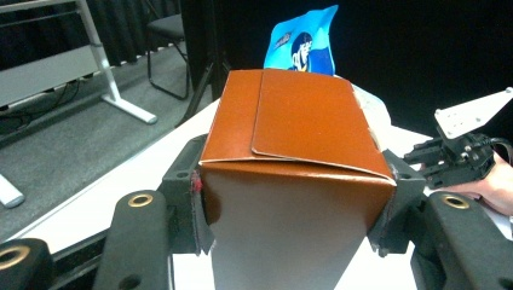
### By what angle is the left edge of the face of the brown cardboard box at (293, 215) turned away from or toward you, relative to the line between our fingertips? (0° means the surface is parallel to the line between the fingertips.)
Away from me by 3°

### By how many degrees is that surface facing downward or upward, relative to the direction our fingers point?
Downward by 18°

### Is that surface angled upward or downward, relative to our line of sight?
Downward

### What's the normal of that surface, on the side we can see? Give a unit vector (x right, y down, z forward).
(-0.06, 0.58, -0.81)

